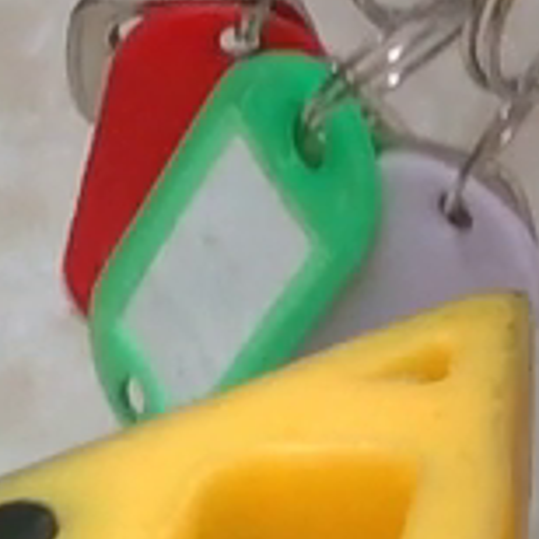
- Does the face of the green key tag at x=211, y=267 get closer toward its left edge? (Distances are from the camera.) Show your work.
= Normal (right, down, forward): (-0.77, 0.23, -0.59)
Result: no
